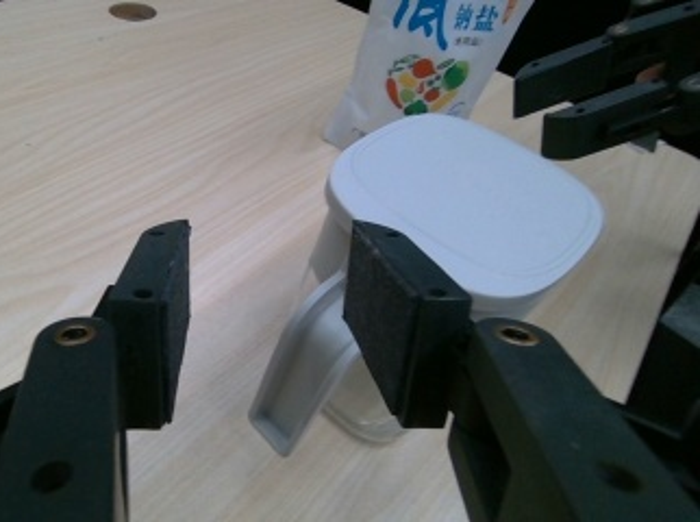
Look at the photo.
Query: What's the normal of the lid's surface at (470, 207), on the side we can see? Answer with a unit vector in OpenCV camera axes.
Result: [0.29, -0.65, -0.70]
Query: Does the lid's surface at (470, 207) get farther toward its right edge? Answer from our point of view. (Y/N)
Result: Y
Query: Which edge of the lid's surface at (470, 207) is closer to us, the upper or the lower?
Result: Lower.
